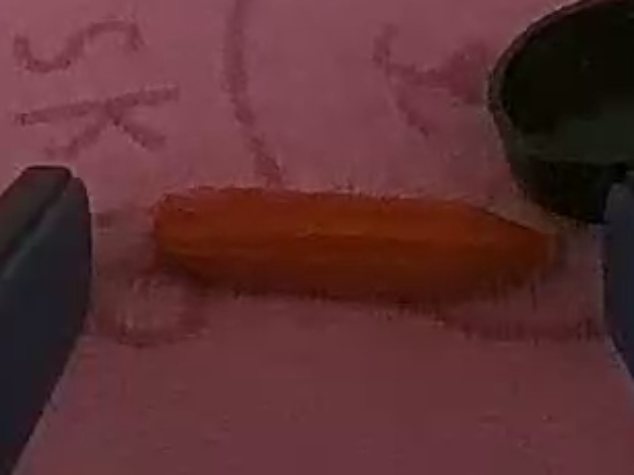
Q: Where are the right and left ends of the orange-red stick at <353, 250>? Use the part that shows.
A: <560, 260> and <147, 236>
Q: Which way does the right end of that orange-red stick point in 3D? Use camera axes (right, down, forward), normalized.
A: x=1.00, y=0.06, z=-0.01
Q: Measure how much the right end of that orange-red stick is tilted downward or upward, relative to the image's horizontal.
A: 3° downward
